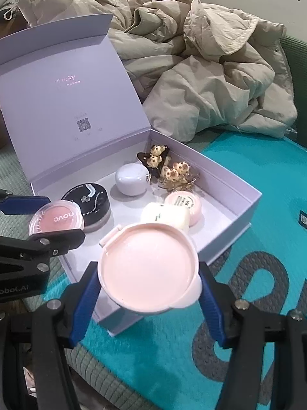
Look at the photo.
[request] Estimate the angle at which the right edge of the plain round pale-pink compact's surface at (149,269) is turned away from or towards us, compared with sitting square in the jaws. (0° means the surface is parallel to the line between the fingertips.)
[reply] 3 deg towards
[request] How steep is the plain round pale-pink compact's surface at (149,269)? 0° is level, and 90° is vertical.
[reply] 6 deg
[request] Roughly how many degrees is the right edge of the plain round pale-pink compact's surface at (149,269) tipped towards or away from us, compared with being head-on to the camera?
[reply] 3 deg towards
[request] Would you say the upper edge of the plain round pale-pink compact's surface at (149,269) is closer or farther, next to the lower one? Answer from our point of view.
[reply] farther
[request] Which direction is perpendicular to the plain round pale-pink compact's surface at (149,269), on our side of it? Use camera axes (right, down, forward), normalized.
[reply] x=-0.03, y=-0.59, z=-0.81
